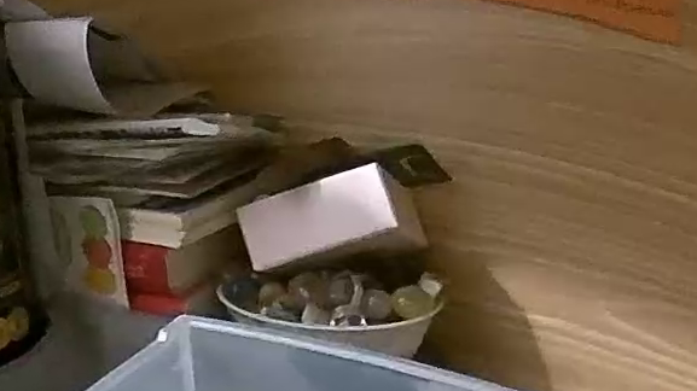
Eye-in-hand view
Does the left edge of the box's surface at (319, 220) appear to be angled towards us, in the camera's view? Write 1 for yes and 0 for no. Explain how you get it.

Normal (right, down, forward): [-0.27, -0.08, -0.96]
Result: 0

